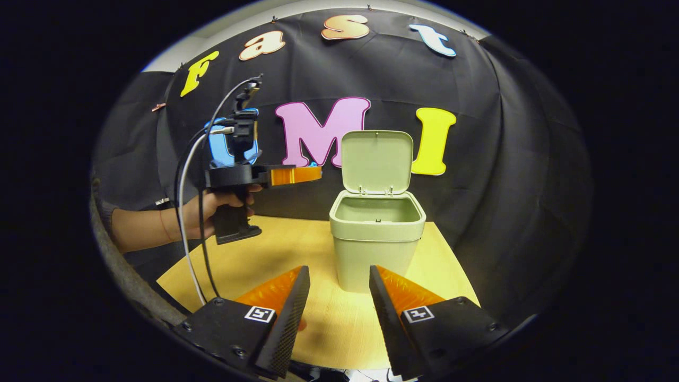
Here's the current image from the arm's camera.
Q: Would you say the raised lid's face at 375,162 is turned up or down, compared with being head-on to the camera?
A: down
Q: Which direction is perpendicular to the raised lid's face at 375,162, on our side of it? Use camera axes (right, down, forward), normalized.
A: [-0.19, 0.41, -0.89]
